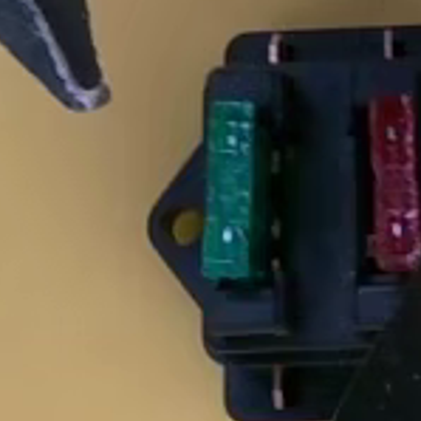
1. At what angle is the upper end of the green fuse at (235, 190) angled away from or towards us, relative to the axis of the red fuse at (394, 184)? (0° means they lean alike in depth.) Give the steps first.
Ends: upper (234, 99); lower (236, 282)
Axis, lower to upper (right, down, forward): (-0.01, -0.99, 0.13)
Other ends: upper (391, 97); lower (398, 273)
Other axis, lower to upper: (-0.02, -0.99, 0.11)
Result: 1 degree away from us
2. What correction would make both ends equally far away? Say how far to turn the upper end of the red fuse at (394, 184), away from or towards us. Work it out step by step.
Ends: upper (391, 97); lower (398, 273)
Axis, lower to upper (right, down, forward): (-0.02, -0.99, 0.11)
Result: Turn it 7 degrees towards us
